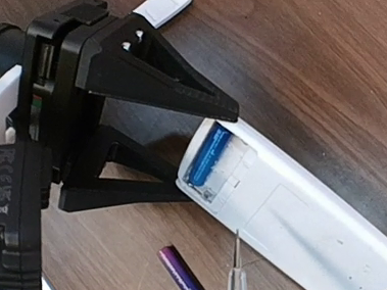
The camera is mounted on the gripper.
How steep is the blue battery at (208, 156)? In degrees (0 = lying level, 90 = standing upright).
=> 38°
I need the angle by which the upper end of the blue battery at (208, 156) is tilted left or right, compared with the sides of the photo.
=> 28° right
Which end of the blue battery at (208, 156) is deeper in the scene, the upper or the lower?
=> The lower end
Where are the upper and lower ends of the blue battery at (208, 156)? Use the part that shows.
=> (224, 127) and (193, 185)
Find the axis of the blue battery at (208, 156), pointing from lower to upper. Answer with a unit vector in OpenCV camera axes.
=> [0.38, -0.77, -0.51]
